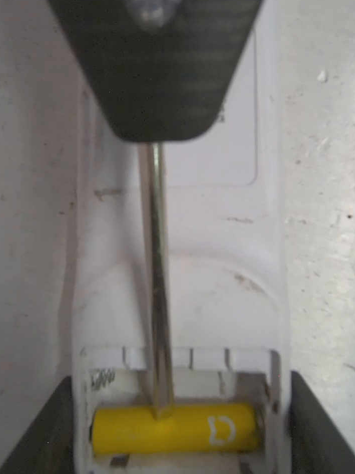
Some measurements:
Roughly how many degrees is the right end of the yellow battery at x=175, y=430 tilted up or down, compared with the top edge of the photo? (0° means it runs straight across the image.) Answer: up by 1 degree
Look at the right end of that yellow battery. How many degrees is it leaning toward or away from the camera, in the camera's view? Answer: away by 2 degrees
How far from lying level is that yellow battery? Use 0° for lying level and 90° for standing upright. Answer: 5 degrees
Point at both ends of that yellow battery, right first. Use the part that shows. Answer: x=259, y=428 and x=91, y=432
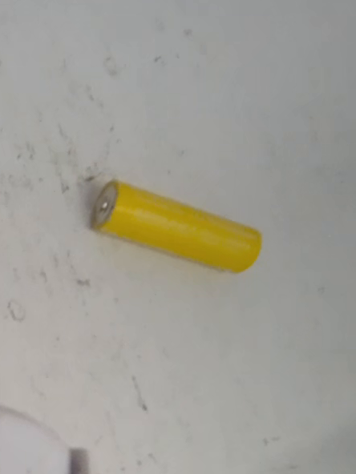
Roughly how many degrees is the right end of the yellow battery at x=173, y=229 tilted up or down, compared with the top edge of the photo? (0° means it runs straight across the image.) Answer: down by 19 degrees
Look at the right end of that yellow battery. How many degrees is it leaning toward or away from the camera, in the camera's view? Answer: away by 36 degrees
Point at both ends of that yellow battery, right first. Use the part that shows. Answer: x=256, y=257 and x=95, y=202
